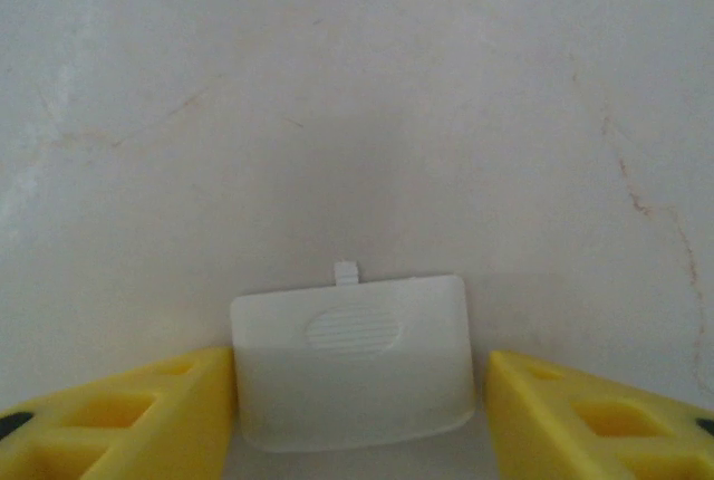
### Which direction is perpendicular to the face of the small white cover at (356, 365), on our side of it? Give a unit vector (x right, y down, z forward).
(0.06, 0.16, -0.98)

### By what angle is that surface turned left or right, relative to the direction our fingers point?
Right by 4 deg

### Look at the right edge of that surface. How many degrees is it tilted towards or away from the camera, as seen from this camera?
Away from the camera by 4 deg

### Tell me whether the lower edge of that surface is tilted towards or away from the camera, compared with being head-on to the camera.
Away from the camera

